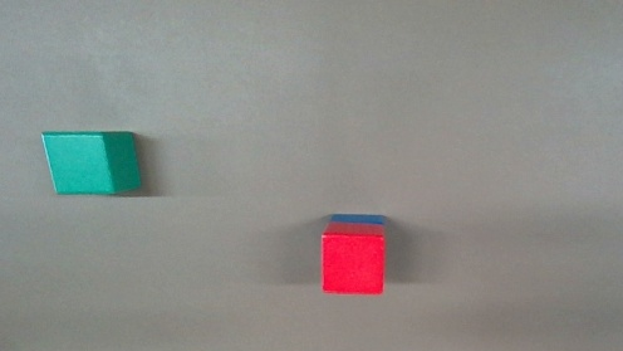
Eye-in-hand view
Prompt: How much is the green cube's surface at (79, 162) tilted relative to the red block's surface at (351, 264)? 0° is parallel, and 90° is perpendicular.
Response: 3°

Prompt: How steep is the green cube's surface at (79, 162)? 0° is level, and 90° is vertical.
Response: 2°

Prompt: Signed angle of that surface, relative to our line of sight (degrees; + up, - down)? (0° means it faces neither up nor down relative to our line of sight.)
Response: -8

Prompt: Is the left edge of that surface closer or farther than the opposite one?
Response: Farther

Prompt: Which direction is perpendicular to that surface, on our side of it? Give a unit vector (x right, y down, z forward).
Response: [-0.12, 0.11, -0.99]

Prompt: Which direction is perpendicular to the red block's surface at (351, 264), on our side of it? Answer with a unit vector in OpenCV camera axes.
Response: [-0.15, 0.06, -0.99]

